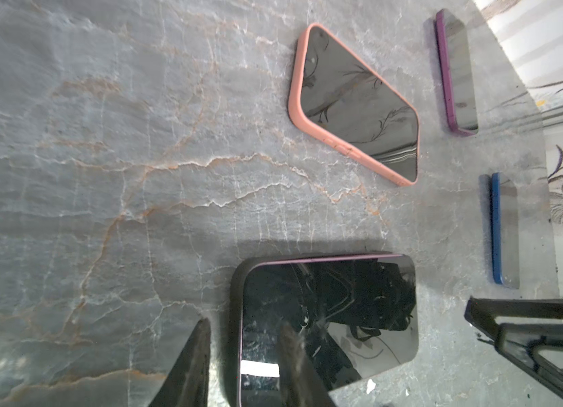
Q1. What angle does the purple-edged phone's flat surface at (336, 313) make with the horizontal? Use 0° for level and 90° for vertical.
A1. 4 degrees

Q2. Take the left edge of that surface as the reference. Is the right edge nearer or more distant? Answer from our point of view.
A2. more distant

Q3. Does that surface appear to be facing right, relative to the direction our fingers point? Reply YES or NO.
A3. YES

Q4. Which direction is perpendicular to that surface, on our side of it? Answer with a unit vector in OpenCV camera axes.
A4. x=0.58, y=-0.04, z=-0.81

